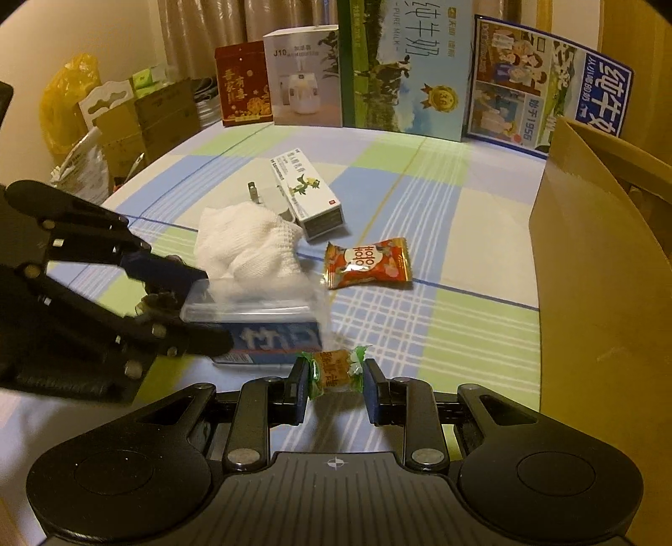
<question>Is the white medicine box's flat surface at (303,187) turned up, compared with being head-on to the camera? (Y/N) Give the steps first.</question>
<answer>Normal (right, down, forward): (-0.19, -0.59, -0.78)
Result: Y</answer>
